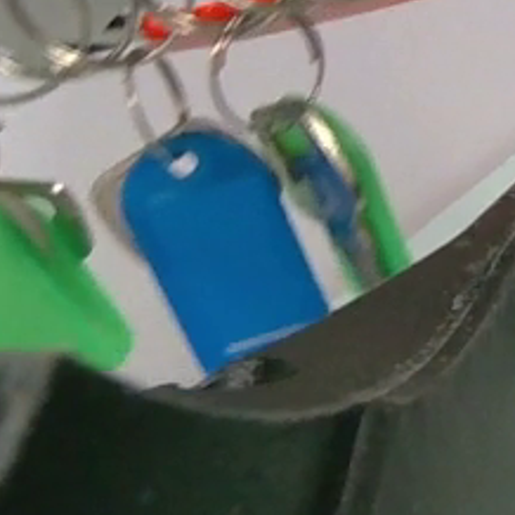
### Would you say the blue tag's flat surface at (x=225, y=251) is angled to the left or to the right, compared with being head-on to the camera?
left

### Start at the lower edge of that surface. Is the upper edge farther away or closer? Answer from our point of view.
closer

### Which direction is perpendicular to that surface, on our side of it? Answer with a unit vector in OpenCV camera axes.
x=-0.25, y=0.44, z=-0.86

